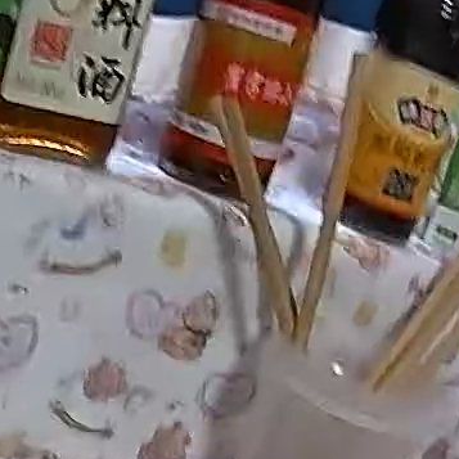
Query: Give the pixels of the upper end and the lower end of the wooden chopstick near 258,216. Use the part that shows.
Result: 222,95 and 290,338
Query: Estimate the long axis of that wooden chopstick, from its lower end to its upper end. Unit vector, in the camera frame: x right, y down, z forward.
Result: [-0.27, -0.96, -0.05]
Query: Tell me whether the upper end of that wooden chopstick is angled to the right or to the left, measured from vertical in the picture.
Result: Left
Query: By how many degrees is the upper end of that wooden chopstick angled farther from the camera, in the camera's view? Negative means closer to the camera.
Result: -3
